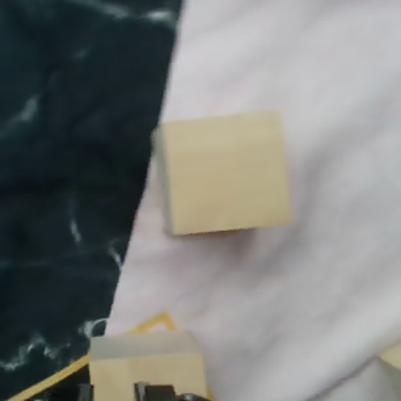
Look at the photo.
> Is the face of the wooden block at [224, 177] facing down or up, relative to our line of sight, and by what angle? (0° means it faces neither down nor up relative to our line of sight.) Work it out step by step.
Normal (right, down, forward): (0.17, -0.01, -0.98)
Result: 3 degrees up
